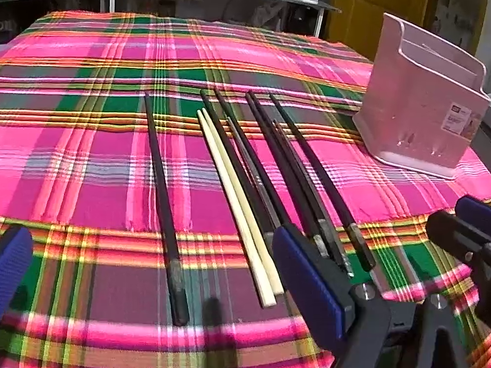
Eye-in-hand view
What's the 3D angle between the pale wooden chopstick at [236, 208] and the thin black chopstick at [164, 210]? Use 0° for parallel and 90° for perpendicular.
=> 0 degrees
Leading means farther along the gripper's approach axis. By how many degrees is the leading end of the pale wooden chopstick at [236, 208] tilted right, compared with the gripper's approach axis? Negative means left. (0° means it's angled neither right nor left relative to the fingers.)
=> -4
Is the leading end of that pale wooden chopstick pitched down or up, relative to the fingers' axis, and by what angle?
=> 21 degrees up
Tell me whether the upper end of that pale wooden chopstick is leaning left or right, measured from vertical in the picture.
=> left
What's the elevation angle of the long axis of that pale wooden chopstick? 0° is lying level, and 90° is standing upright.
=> 0 degrees
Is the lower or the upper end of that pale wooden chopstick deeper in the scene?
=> the upper end
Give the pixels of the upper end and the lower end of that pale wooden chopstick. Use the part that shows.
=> [199, 110] and [269, 306]
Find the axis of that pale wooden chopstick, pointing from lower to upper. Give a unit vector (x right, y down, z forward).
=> [-0.31, -0.70, 0.64]
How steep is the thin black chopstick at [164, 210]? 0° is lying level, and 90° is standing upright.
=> 0 degrees
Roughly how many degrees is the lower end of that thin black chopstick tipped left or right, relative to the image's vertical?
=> 9 degrees right
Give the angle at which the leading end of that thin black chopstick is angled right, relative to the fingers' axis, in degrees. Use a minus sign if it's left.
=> -5
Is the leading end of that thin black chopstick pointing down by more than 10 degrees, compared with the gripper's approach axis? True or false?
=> false
